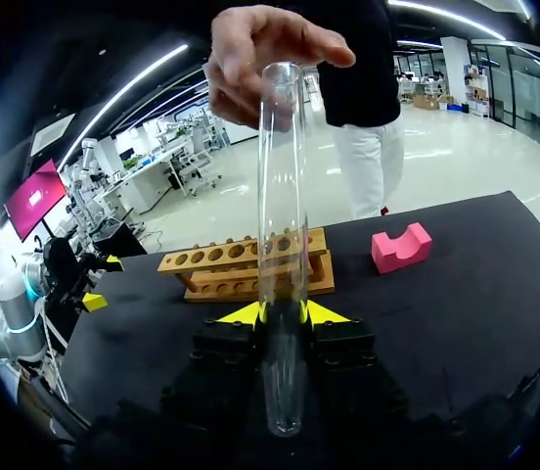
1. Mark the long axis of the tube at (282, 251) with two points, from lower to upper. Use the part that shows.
(286, 436) and (282, 63)
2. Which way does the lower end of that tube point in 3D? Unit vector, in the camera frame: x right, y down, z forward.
[0.01, 1.00, -0.02]
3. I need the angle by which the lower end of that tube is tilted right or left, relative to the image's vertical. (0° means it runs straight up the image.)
1 degree right
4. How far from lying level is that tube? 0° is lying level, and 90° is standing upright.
47 degrees
